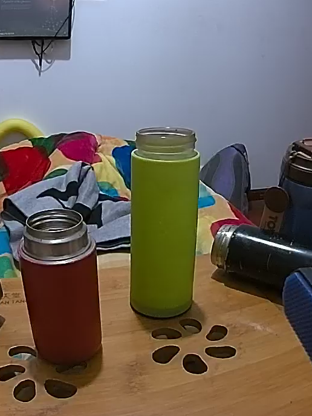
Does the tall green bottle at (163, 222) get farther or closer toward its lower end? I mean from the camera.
farther

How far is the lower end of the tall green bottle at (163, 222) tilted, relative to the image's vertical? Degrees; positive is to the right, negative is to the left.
-3

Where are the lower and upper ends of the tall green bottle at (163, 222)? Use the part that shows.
(158, 317) and (166, 127)

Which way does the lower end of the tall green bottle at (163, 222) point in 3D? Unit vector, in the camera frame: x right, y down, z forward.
(-0.03, 0.94, 0.35)

